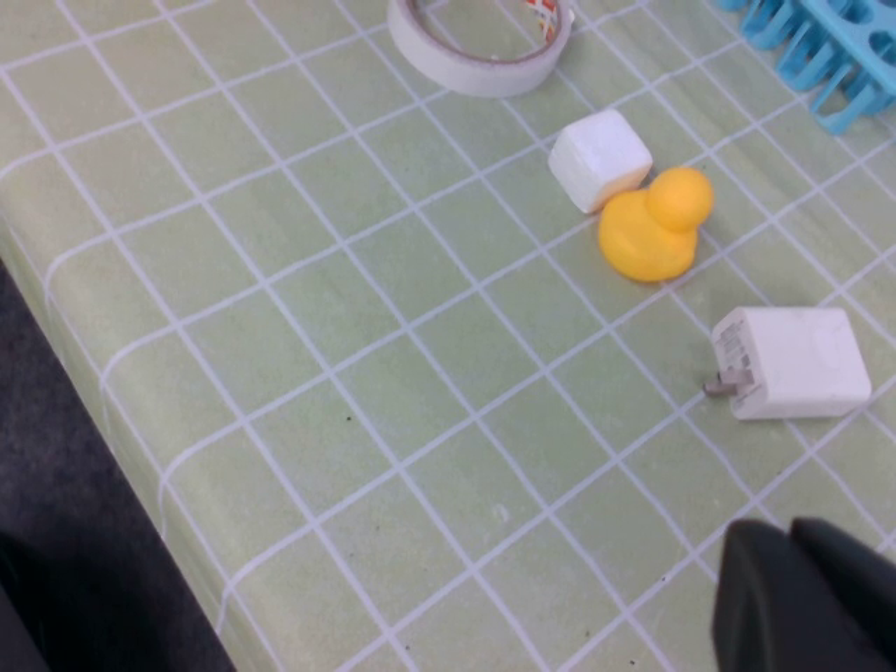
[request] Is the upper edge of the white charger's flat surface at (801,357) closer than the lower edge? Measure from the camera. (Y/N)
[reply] N
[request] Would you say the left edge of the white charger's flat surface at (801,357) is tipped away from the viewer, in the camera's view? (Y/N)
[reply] N
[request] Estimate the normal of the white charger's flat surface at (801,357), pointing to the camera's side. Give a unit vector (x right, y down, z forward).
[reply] [0.25, -0.43, -0.87]
